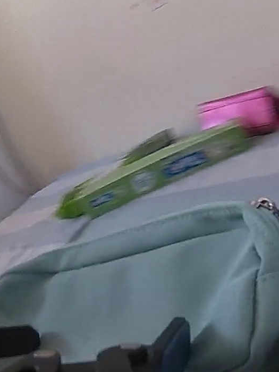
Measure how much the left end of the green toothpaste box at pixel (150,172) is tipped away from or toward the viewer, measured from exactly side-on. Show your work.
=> Ends: left (57,216); right (245,132)
Axis, right to left (right, down, forward): x=-0.86, y=0.37, z=0.34
Result: away by 19°
